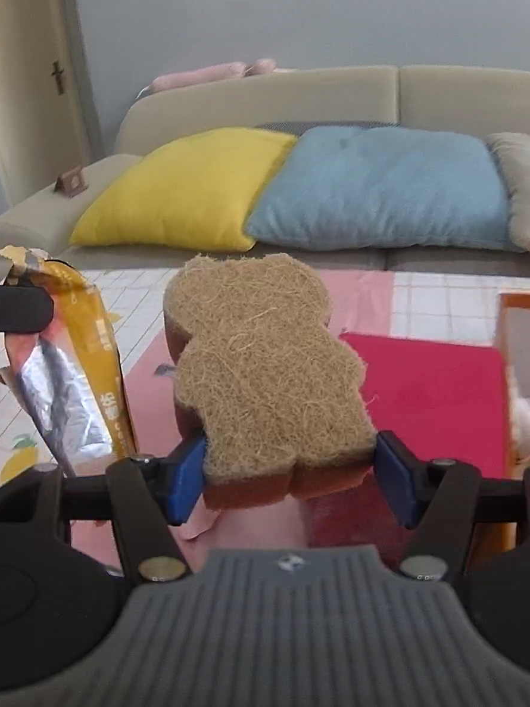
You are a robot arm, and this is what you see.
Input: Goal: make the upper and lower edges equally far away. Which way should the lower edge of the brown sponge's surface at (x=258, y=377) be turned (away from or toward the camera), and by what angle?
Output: Turn it 37° away from the camera.
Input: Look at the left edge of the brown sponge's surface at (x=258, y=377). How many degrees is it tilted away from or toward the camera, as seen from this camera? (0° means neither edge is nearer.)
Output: 1° toward the camera.
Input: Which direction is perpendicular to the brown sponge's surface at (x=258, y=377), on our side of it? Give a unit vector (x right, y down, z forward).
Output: (0.03, -0.65, -0.76)
